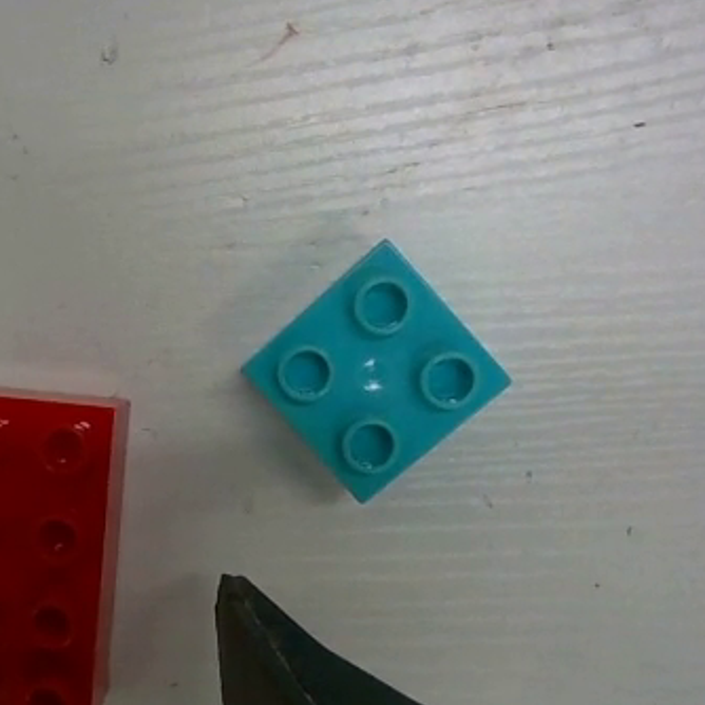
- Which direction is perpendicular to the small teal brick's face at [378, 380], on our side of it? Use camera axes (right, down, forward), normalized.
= x=0.04, y=0.04, z=-1.00
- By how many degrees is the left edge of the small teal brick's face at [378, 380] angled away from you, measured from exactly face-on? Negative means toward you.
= -4
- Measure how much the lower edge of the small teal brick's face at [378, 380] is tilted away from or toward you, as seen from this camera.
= 4° away from me
